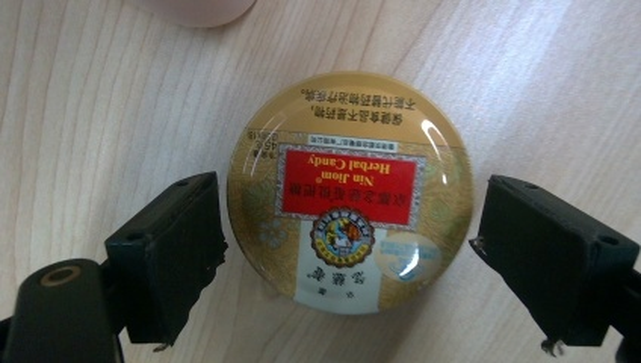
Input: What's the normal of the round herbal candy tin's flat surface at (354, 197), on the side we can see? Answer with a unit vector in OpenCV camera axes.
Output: (-0.07, 0.14, -0.99)
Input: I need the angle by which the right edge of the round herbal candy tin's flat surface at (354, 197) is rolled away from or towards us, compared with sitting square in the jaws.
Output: 4 degrees towards
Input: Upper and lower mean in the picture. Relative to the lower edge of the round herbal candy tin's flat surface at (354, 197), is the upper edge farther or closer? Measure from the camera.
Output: closer
